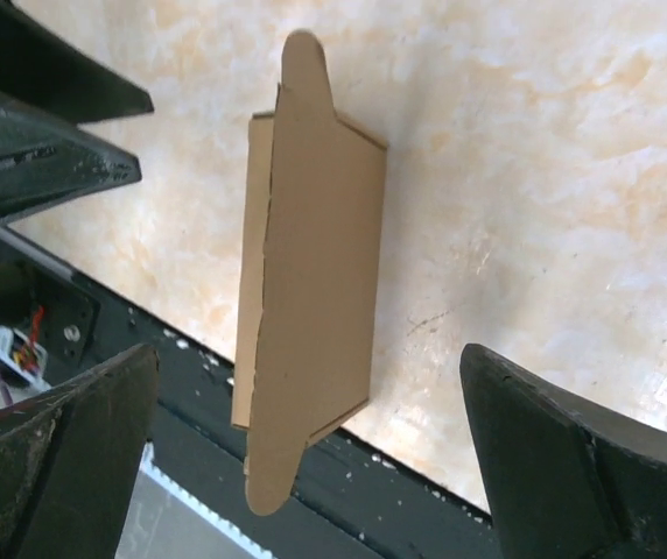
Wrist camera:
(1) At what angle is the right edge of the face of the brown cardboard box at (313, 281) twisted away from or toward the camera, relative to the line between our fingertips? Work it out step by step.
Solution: Normal (right, down, forward): (0.90, 0.11, -0.43)
Line between the fingertips: (1.00, 0.01, 0.03)
Result: away by 62°
